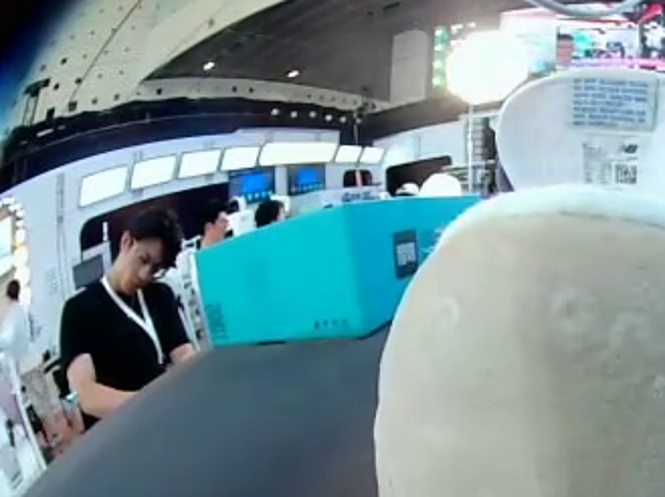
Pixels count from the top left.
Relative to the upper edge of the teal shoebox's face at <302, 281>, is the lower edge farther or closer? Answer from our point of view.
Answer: Farther
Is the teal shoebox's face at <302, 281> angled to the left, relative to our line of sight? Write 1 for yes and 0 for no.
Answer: 1
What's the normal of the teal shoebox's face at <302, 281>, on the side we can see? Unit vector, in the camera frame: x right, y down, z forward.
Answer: x=-0.62, y=0.17, z=-0.77
